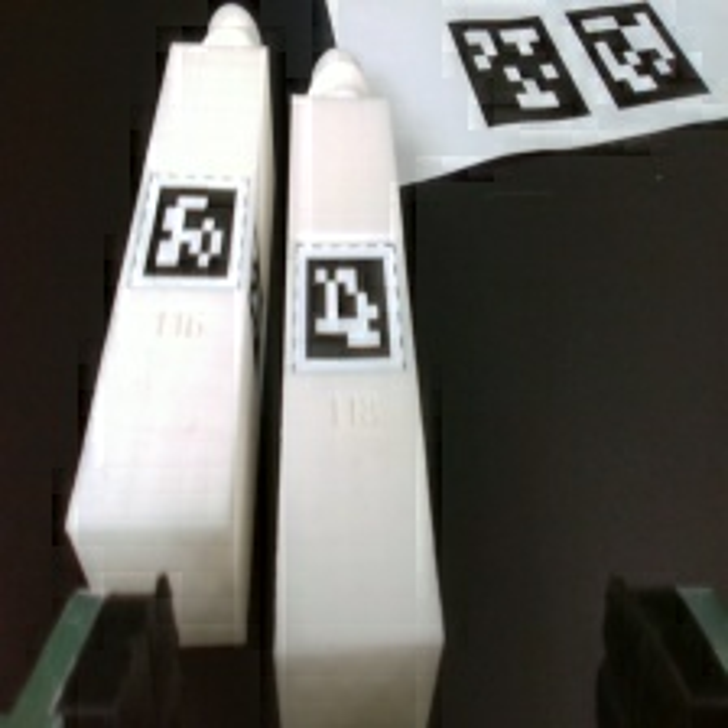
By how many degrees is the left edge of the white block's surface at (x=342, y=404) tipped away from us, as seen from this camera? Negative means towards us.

0

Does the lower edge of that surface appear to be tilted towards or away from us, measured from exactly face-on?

towards

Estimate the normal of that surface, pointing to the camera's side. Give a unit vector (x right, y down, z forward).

(0.04, -0.67, -0.74)

